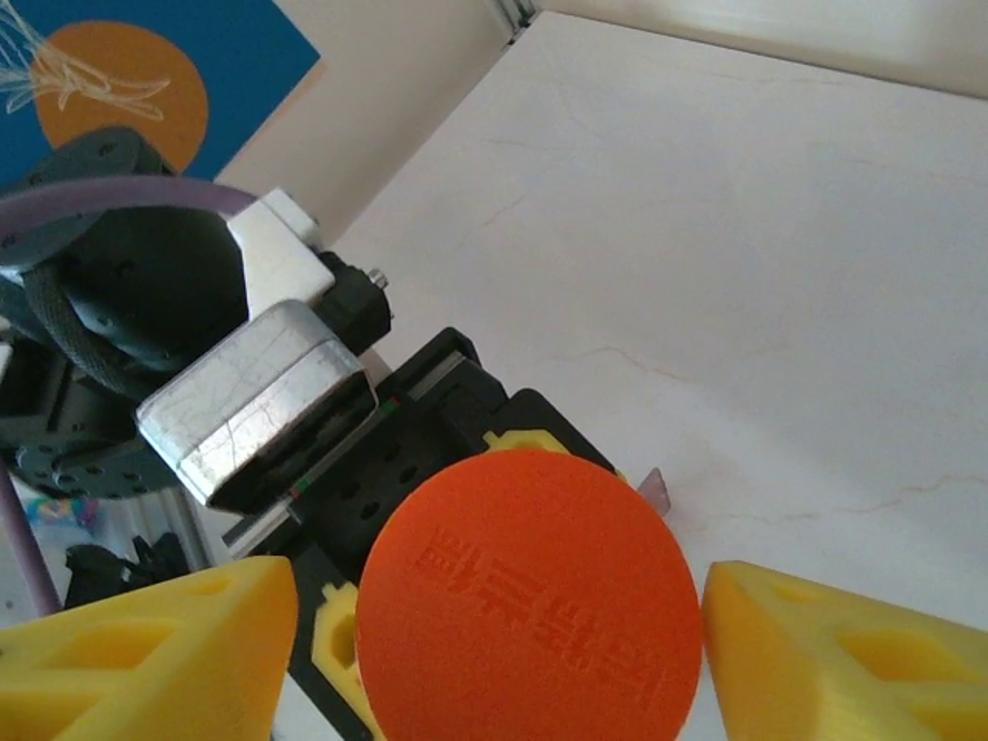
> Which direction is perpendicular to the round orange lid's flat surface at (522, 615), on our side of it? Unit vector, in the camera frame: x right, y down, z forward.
(0.07, -0.40, -0.91)
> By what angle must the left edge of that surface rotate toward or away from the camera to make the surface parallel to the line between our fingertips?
Turn it 4° away from the camera
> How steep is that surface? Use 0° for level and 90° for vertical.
34°
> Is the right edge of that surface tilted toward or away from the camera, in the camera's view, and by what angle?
7° away
